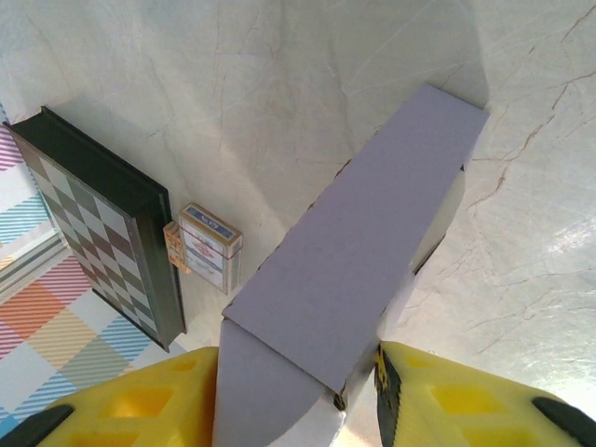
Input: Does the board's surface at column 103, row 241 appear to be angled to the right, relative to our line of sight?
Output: no
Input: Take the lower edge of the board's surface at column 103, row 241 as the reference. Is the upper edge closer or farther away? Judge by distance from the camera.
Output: closer
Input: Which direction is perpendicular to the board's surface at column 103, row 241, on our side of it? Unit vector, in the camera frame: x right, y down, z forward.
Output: (-0.53, 0.59, -0.60)
